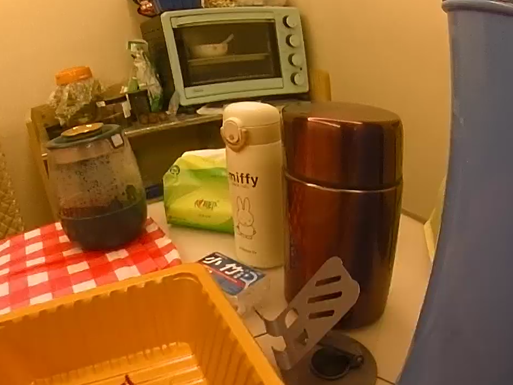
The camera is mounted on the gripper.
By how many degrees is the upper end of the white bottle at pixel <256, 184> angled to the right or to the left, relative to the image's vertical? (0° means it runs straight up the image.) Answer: to the left by 5 degrees
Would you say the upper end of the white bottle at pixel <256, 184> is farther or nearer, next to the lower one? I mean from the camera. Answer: nearer
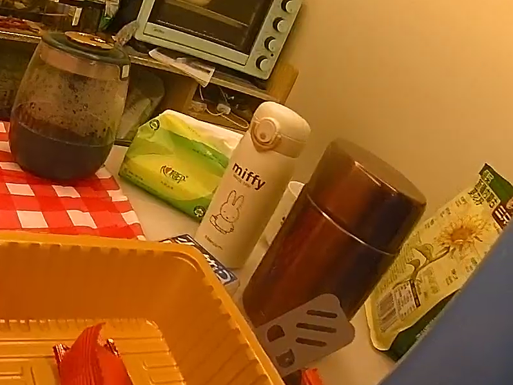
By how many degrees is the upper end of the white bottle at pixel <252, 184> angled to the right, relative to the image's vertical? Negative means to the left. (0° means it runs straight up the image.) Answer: 25
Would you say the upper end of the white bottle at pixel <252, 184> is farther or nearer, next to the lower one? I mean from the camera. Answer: nearer
